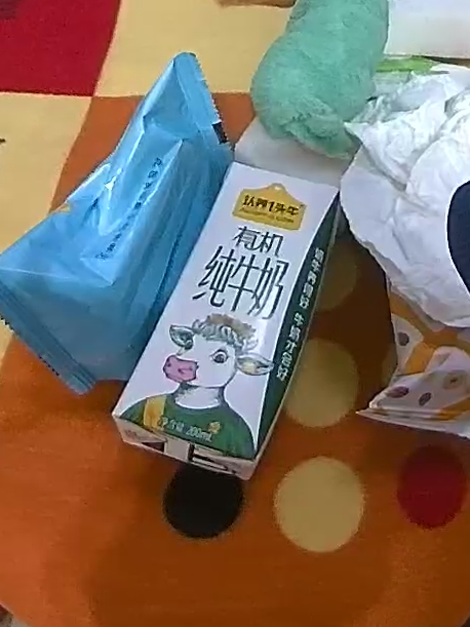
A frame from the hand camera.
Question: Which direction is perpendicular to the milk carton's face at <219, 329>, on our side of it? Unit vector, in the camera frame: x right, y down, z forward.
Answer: (0.03, -0.46, -0.89)

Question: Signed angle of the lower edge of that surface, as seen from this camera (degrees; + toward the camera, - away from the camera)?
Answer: 26

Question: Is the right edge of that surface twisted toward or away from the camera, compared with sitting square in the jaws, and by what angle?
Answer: Toward by 2°

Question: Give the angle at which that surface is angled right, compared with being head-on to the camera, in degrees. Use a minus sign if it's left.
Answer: 1

